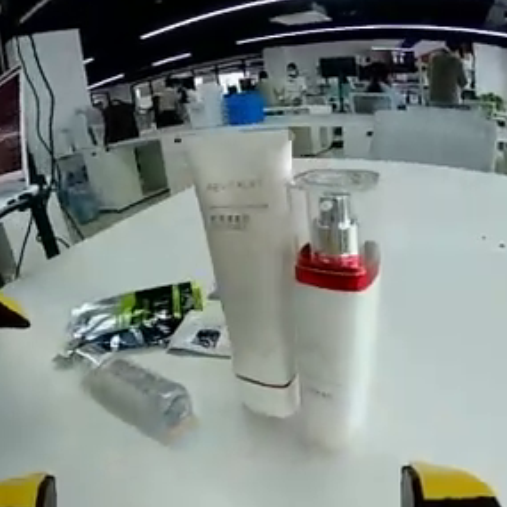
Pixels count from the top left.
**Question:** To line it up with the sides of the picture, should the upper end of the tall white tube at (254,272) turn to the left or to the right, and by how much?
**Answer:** turn it to the right by 6 deg

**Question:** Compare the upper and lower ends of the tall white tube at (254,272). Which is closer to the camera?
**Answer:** the upper end

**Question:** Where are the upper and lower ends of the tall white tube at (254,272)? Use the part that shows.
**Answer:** (236,127) and (268,418)

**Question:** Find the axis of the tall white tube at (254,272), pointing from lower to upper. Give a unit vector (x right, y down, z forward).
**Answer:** [-0.10, -0.94, -0.33]

